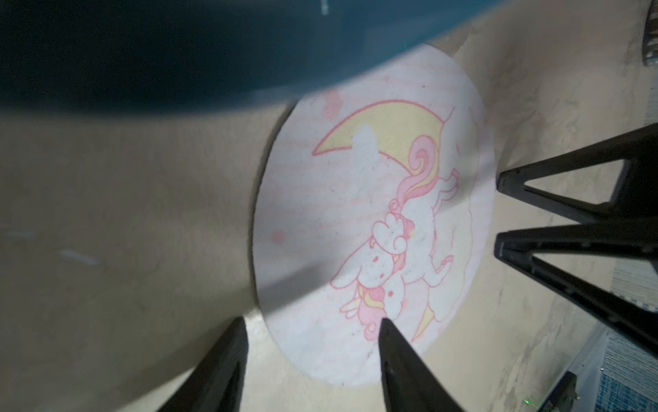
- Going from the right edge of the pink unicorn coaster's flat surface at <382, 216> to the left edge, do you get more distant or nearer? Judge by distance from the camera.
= nearer
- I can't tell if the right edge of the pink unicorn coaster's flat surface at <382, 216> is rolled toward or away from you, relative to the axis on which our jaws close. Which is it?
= away
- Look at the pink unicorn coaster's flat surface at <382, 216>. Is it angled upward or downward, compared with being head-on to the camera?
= down
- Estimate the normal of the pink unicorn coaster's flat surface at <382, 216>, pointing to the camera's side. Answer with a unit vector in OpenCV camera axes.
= x=0.49, y=0.20, z=-0.85
